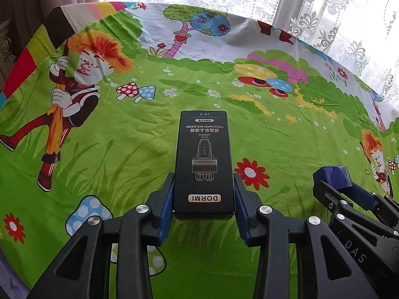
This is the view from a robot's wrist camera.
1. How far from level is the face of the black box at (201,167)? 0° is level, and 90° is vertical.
7 deg
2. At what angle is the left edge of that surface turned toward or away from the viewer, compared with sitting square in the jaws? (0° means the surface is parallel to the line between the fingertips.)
0 deg
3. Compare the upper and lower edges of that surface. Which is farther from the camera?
the upper edge
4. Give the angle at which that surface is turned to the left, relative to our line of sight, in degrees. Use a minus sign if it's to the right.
0
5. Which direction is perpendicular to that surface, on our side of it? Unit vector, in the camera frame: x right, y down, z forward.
[-0.01, -0.47, -0.88]
